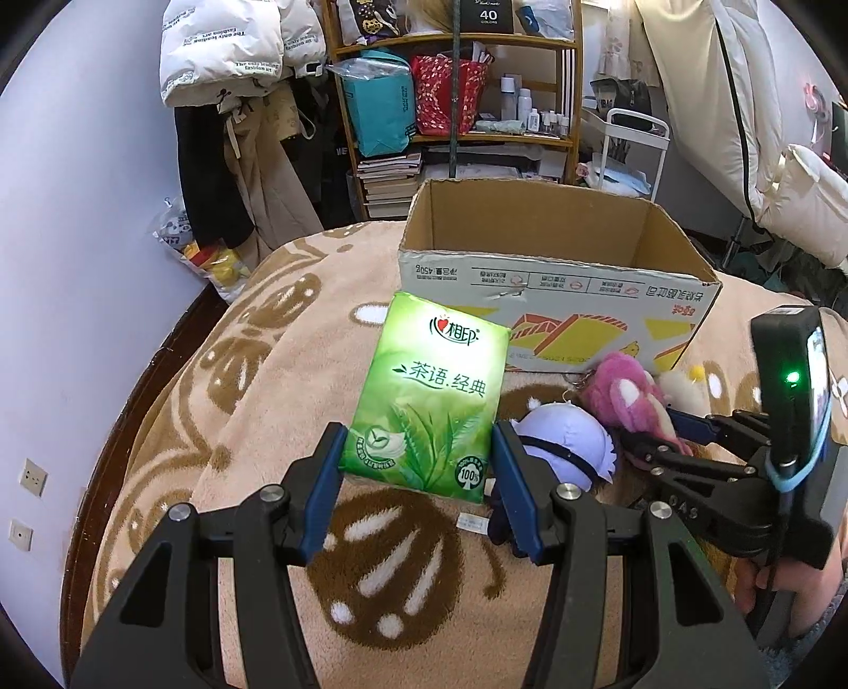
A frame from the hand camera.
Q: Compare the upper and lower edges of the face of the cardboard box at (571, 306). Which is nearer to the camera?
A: the upper edge
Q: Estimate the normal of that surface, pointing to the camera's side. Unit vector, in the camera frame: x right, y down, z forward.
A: [-0.11, 0.76, -0.64]
